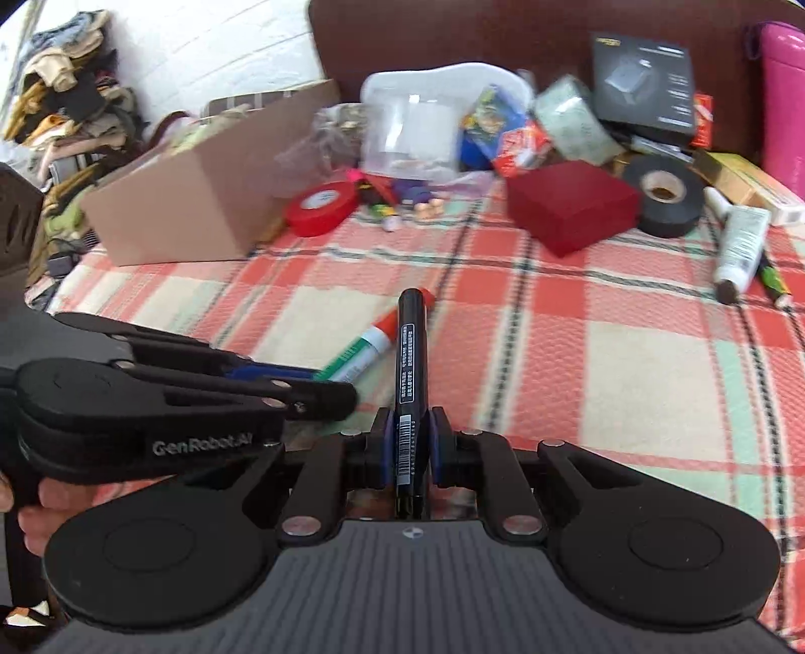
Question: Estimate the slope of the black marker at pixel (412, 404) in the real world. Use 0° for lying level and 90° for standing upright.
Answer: 7°

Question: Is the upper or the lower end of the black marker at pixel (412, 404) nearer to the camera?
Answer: Lower

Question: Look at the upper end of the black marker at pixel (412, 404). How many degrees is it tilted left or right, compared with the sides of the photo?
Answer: 0°

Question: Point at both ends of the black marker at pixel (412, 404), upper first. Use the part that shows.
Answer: (412, 288) and (411, 518)

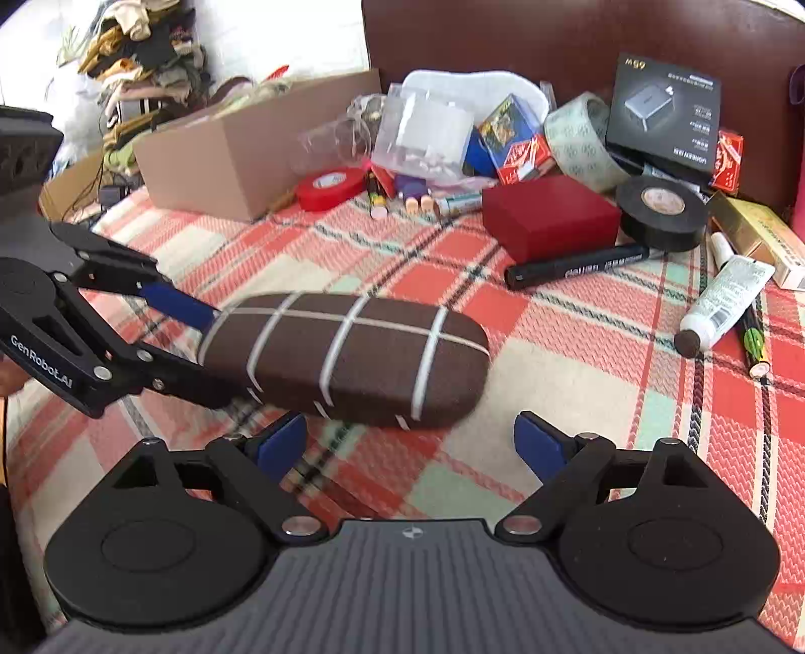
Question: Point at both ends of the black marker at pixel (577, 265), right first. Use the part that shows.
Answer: (650, 250) and (504, 280)

